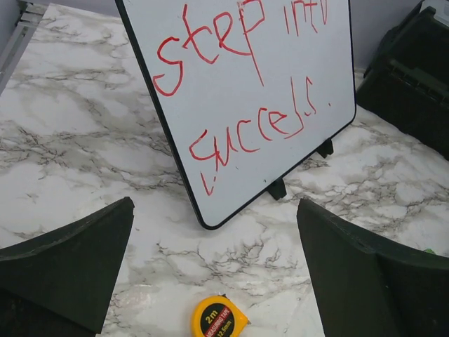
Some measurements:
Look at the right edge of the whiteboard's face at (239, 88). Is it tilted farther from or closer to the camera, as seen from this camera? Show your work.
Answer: Normal (right, down, forward): (0.64, 0.17, -0.75)
Result: farther from the camera
